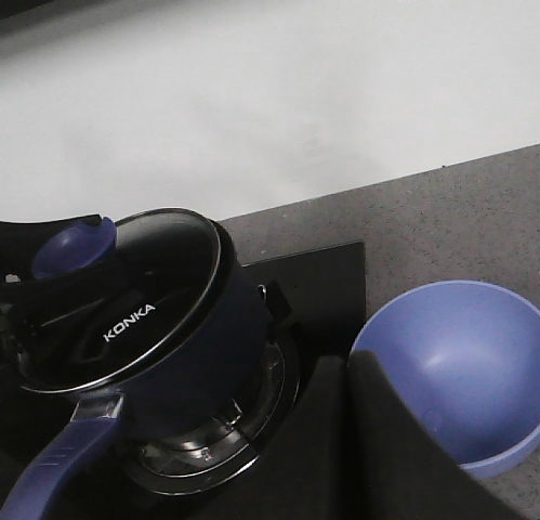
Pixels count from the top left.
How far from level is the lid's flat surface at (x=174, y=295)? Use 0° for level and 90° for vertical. 2°
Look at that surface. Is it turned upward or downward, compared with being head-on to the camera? up
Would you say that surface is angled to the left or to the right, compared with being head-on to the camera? left
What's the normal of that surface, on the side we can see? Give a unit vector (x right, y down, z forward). (-0.36, -0.69, -0.63)
